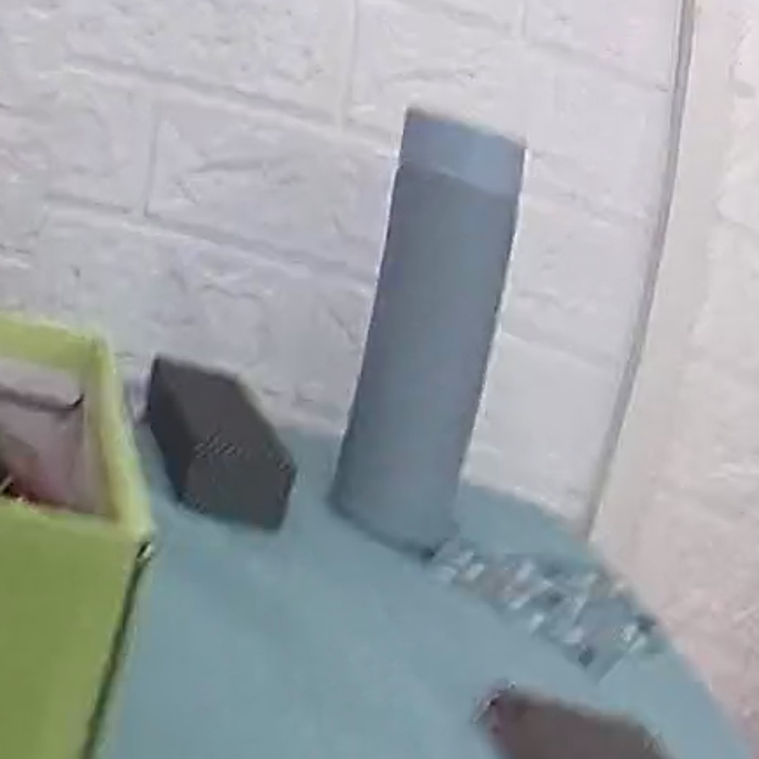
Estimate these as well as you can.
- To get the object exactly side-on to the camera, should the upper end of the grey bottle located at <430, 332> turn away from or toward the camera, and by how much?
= turn it 6 degrees away from the camera
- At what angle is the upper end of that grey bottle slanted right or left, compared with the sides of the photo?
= 10 degrees right
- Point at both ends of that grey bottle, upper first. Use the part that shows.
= <460, 121> and <384, 541>
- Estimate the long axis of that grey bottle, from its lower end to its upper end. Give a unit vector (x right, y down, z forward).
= [0.25, -0.96, -0.14]
